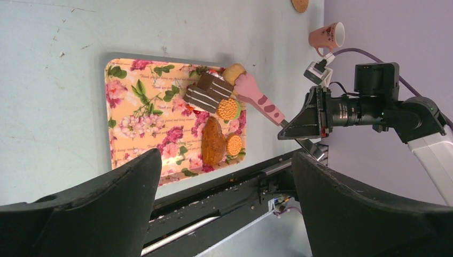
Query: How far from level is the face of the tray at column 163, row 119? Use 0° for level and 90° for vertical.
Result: 0°
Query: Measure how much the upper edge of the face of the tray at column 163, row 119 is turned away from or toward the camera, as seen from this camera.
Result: Toward the camera by 4°
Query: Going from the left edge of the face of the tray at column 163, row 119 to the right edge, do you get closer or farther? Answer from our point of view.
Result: Farther
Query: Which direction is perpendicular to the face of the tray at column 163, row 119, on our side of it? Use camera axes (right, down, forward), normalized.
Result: (0.67, 0.09, -0.74)
